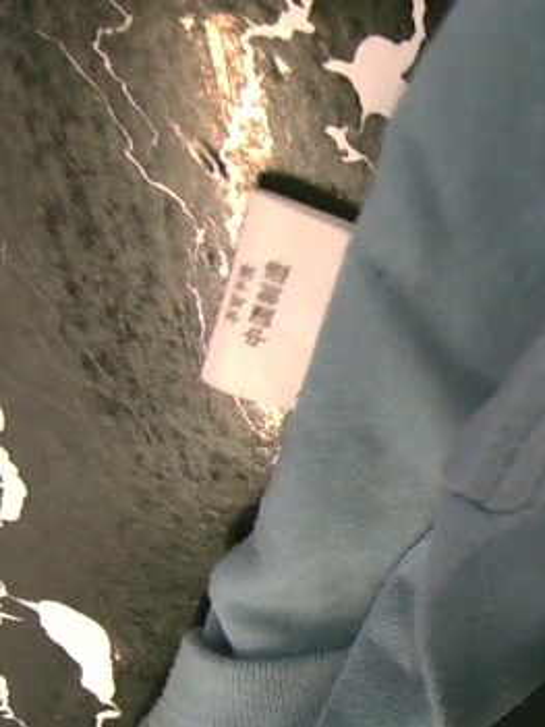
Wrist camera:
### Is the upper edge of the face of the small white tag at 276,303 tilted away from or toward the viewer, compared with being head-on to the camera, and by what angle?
27 degrees toward

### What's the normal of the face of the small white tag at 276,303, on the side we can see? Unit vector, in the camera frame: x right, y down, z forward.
[-0.19, 0.50, -0.85]

